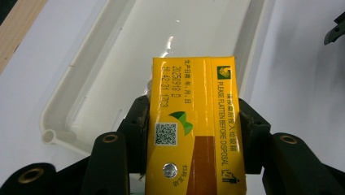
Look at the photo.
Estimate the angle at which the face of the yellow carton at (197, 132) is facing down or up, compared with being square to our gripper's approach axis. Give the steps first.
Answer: Normal (right, down, forward): [-0.02, -0.33, -0.94]
Fingers: [0.00, -0.30, 0.95]
Result: Up by 37 deg
